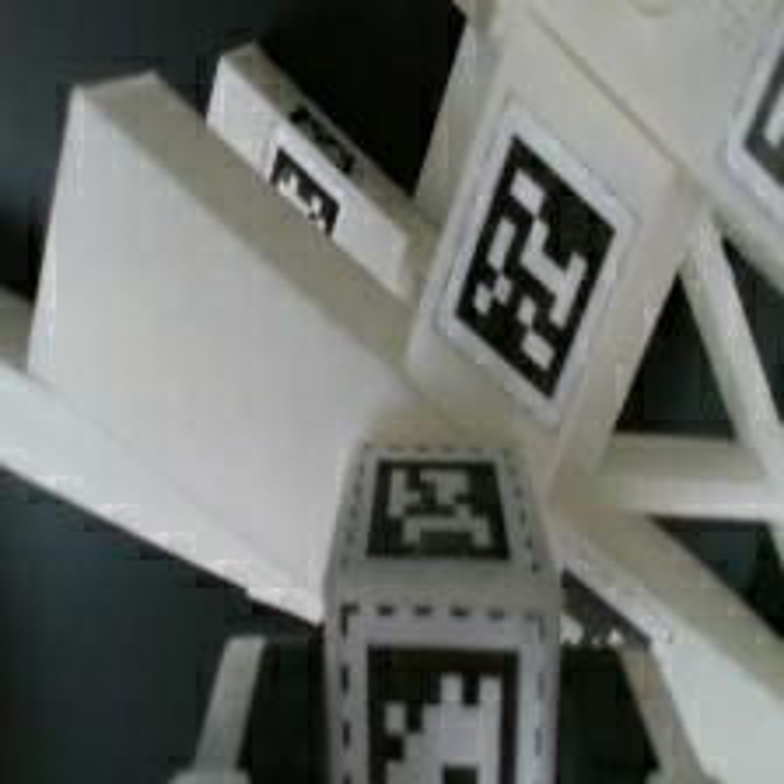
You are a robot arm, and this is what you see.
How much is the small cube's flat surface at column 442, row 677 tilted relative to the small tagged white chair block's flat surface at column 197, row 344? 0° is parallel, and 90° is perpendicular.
2 deg
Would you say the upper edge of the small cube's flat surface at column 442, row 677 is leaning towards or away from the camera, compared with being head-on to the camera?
Towards
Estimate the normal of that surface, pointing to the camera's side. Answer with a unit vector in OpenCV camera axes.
x=-0.04, y=0.30, z=-0.95
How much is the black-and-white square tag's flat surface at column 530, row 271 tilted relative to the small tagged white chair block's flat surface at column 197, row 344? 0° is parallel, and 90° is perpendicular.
2 deg
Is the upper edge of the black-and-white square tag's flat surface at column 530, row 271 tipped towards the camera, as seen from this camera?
Yes
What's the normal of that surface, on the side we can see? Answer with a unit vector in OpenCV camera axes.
x=-0.04, y=0.35, z=-0.94
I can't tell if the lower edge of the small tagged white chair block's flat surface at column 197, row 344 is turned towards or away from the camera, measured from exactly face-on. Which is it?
Away
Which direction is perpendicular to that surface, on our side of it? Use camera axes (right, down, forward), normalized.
x=-0.02, y=0.33, z=-0.94
